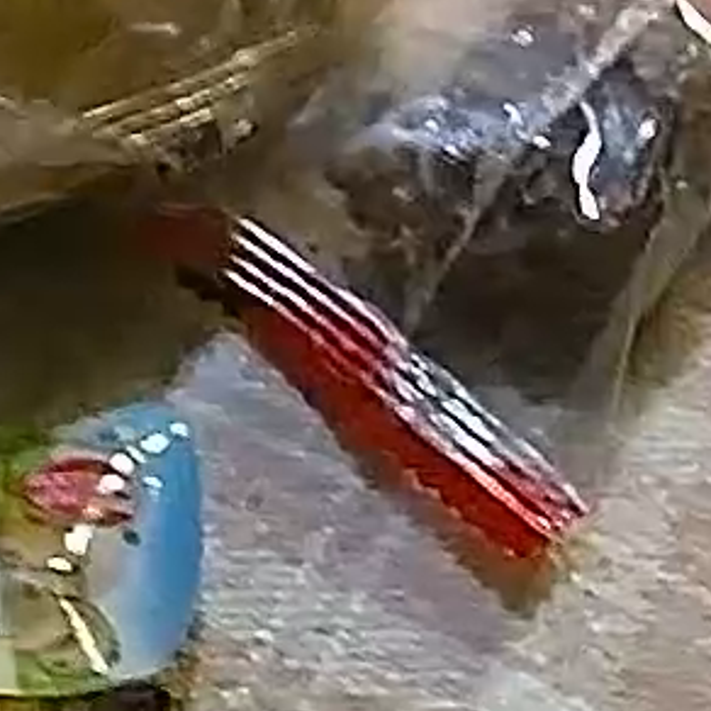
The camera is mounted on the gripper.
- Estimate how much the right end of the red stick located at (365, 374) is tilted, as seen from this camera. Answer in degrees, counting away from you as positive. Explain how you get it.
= Ends: right (562, 548); left (163, 205)
Axis, left to right (right, down, forward): (0.71, 0.60, -0.36)
Result: -21
